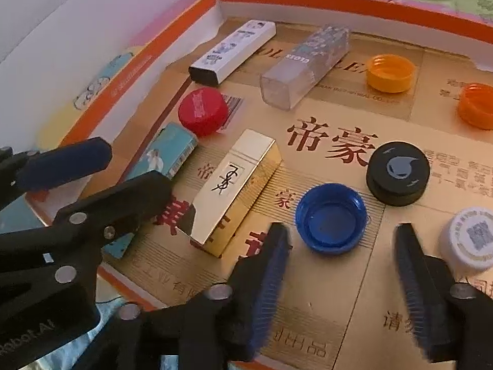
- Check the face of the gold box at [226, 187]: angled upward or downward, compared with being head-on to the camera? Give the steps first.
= Normal (right, down, forward): (-0.28, -0.45, -0.85)
Result: Upward
